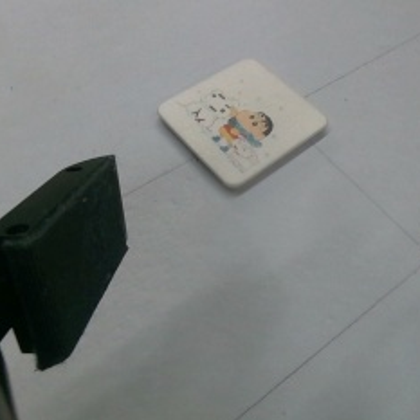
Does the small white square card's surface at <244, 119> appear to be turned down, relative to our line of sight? No
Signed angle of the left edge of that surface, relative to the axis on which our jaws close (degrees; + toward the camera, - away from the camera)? 1
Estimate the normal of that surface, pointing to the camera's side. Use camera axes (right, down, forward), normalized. [-0.07, -0.51, -0.86]
